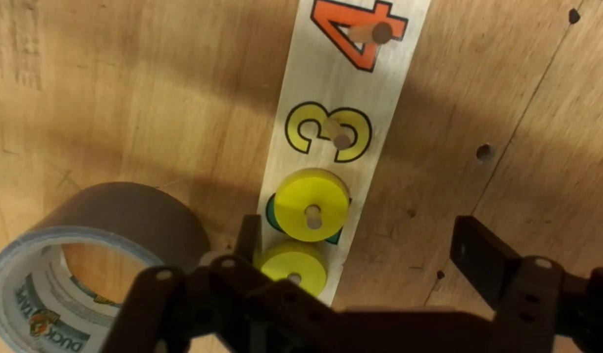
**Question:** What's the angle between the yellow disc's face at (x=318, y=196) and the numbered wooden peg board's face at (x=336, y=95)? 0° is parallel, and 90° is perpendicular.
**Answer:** 3 deg

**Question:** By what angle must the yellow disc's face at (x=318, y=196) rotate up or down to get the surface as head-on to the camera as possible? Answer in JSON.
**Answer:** {"turn": "up", "degrees": 22}

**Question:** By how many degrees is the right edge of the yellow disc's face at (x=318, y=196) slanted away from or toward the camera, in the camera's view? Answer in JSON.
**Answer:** {"direction": "away", "degrees": 3}

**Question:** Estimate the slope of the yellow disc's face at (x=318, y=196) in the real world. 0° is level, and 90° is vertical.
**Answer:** 3 deg

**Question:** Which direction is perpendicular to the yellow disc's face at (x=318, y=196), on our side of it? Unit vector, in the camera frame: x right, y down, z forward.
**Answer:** x=0.00, y=0.33, z=-0.94

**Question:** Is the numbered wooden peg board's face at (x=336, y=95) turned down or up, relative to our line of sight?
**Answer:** down

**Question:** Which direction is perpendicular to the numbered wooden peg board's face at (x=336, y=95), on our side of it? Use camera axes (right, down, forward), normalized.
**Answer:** x=0.04, y=0.37, z=-0.93

